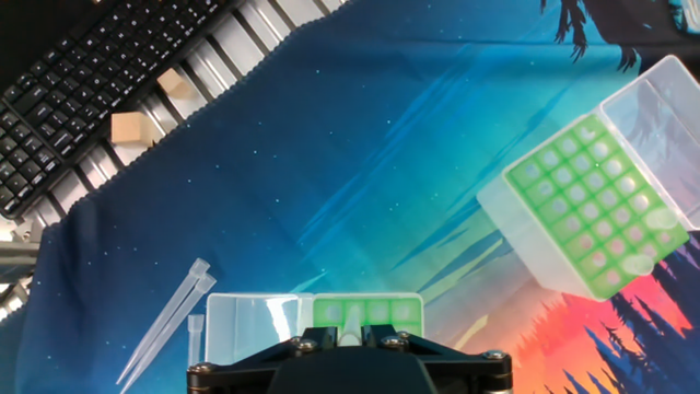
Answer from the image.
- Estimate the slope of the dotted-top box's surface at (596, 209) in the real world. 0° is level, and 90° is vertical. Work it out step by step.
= Normal (right, down, forward): (-0.07, -0.12, -0.99)
Up: (-0.04, -0.13, -0.99)
Result: 2 deg.
